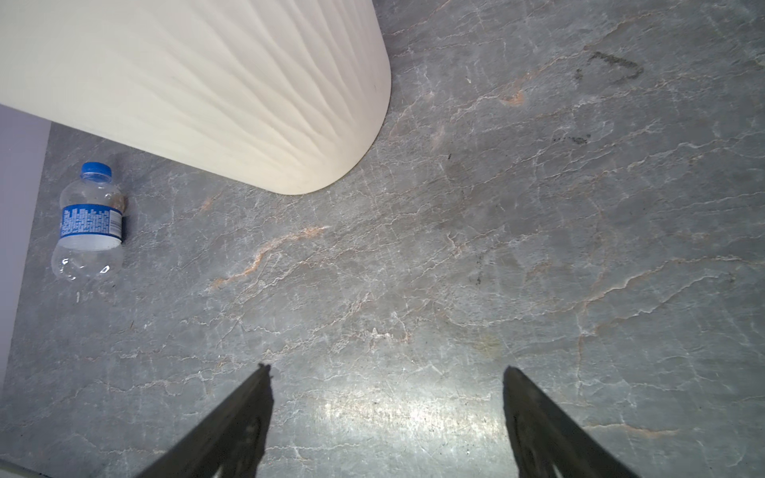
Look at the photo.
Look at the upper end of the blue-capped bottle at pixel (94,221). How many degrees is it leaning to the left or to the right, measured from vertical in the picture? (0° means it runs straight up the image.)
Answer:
4 deg to the right
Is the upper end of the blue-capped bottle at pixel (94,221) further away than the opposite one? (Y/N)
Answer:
Y
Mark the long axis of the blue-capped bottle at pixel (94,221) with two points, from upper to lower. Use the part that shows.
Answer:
(98,162) and (90,280)
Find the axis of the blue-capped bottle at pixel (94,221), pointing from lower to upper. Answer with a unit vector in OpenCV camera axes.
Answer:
x=-0.29, y=-0.91, z=0.31
